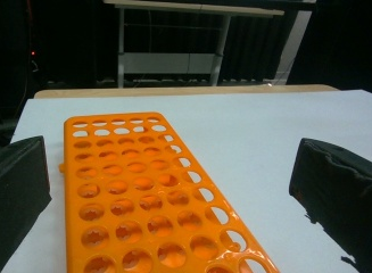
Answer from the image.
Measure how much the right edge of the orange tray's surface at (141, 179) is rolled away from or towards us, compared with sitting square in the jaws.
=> Away from us by 4°
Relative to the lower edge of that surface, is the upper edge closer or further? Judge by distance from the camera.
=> Further
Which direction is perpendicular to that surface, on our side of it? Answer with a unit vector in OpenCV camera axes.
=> (0.16, -0.85, -0.50)
